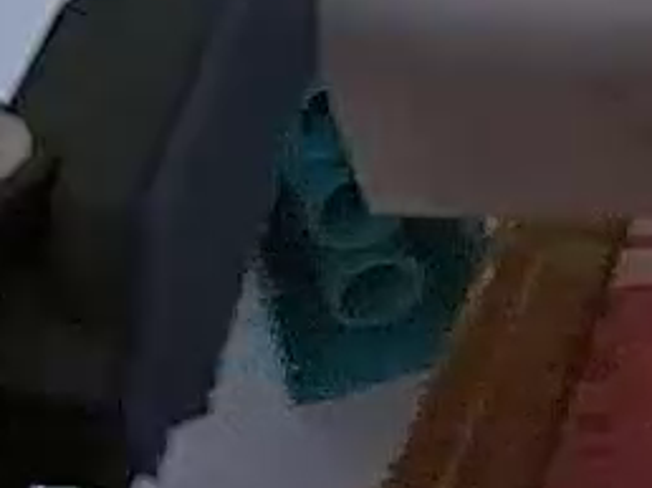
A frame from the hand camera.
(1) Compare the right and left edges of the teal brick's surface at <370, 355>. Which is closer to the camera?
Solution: Left.
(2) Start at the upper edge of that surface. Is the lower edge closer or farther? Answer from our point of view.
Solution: Farther.
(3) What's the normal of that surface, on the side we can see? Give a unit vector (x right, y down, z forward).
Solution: x=0.28, y=0.57, z=-0.77
